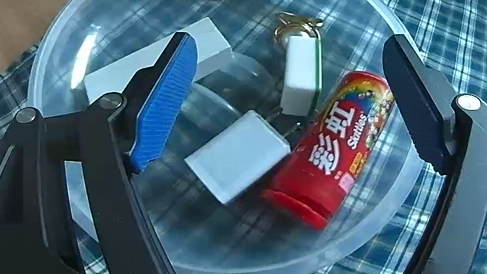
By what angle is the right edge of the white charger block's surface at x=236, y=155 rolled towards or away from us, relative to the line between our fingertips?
4° away
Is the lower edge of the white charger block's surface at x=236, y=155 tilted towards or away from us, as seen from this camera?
towards
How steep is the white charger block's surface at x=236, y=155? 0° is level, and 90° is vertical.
7°
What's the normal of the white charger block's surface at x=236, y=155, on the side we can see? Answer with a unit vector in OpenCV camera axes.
[-0.03, -0.27, -0.96]
